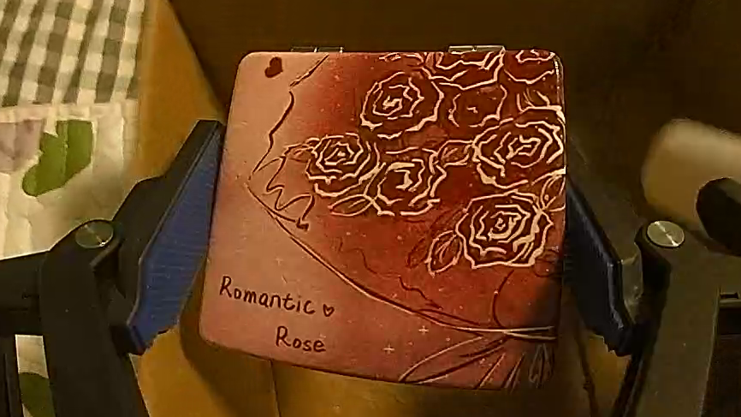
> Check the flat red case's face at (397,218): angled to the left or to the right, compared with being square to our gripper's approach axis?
left
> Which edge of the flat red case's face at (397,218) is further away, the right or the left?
left
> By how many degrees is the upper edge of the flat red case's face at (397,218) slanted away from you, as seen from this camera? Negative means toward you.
3
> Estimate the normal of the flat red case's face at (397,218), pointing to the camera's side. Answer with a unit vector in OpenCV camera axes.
[-0.21, -0.08, -0.97]
